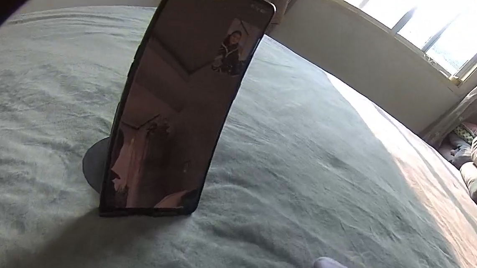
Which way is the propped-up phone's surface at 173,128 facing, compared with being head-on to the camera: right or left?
right
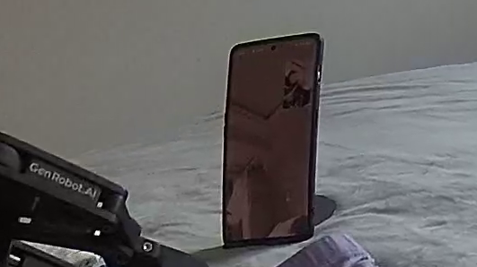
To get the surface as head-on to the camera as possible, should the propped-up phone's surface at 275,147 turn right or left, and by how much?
turn it 23° right
